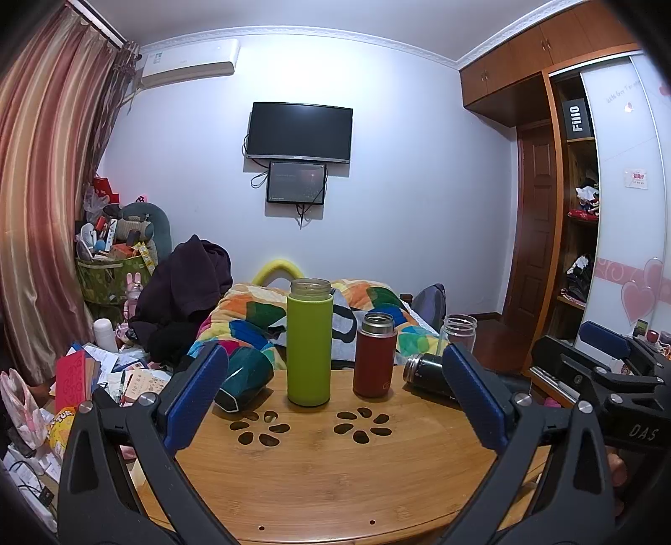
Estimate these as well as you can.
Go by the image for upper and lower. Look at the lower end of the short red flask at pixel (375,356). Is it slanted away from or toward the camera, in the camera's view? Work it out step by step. Ends: lower (369,399); upper (380,312)
Axis, upper to lower (right, down, forward): (-0.07, 0.99, 0.08)
Result: away
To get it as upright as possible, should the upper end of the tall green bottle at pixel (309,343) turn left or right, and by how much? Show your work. Ends: upper (312,278); lower (308,407)
Axis, lower to upper (right, down, forward): (0.06, -0.99, -0.13)
Up: (0.05, -0.99, -0.15)
Result: 0 degrees
